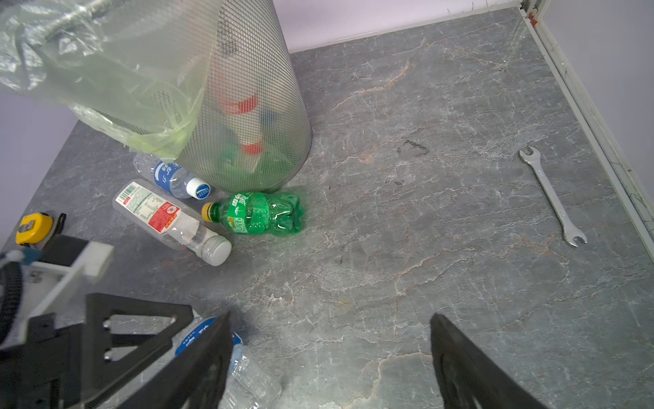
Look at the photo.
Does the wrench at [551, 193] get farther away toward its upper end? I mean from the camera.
Yes.
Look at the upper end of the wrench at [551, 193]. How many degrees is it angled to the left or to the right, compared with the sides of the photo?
Left by 28°.
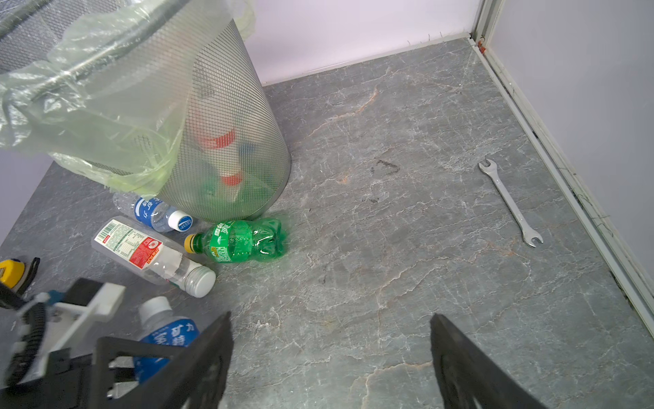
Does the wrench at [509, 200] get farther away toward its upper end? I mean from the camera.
Yes.
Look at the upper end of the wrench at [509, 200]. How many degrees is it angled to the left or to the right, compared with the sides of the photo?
Left by 31°.
